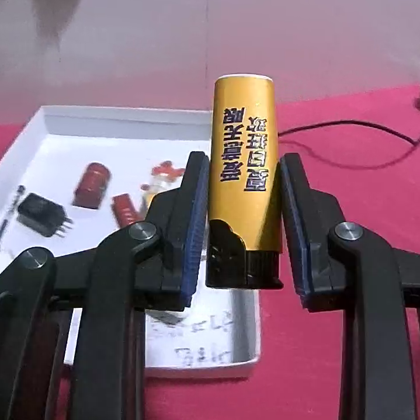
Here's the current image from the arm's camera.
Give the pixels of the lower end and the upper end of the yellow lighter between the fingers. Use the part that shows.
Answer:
(248, 289) and (240, 74)
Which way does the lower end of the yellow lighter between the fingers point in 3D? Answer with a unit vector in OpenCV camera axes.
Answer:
x=0.00, y=0.97, z=-0.23
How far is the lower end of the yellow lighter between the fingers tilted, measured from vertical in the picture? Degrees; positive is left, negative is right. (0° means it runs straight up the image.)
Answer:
-2
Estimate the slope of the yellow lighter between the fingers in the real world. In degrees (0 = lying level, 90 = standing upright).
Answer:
29°
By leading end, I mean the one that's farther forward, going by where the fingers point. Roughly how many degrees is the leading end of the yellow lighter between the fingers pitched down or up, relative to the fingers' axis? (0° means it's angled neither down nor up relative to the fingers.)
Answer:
41° up
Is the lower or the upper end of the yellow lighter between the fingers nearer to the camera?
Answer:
the lower end
